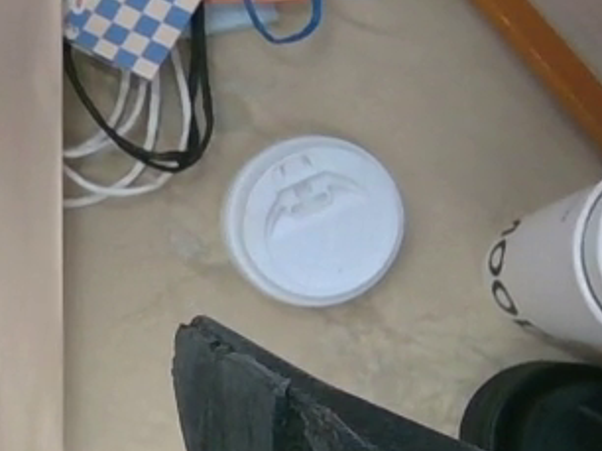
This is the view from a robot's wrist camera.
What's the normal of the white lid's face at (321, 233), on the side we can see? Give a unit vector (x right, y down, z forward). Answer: x=0.23, y=0.03, z=-0.97
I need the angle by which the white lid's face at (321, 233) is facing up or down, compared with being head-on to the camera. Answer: 2° down
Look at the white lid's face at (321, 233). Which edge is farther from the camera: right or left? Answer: The right edge
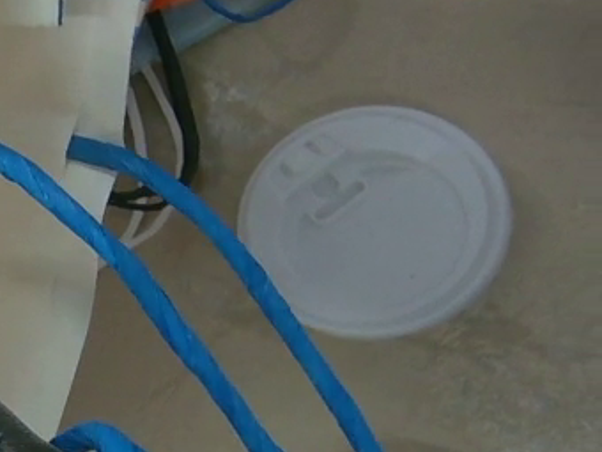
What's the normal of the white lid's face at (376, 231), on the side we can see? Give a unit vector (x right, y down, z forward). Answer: x=-0.17, y=-0.05, z=-0.98
